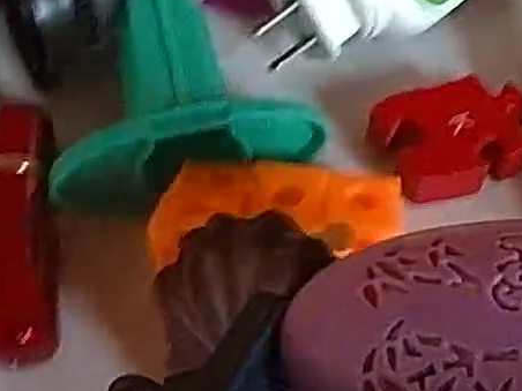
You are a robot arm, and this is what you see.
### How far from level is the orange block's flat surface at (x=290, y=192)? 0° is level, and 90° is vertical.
8°

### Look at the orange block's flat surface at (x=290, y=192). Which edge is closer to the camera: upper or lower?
lower

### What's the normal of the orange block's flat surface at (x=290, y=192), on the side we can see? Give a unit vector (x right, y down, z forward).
x=-0.02, y=-0.38, z=-0.92

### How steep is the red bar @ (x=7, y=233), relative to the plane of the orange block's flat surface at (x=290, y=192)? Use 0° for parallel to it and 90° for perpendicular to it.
4°

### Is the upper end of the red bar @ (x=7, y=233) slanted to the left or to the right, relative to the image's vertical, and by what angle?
2° left

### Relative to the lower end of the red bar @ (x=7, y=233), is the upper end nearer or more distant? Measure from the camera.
more distant

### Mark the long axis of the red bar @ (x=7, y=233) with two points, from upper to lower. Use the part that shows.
(x=7, y=100) and (x=19, y=366)

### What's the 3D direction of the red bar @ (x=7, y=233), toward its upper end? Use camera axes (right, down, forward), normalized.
x=-0.19, y=-0.88, z=0.44

